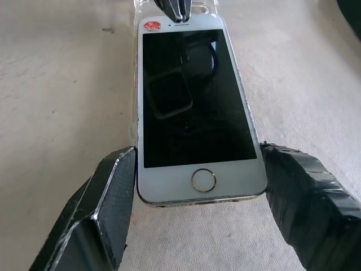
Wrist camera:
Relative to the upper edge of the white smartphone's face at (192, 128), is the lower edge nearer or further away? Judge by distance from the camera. nearer
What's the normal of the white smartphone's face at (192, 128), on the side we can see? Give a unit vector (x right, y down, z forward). [-0.01, -0.46, -0.89]
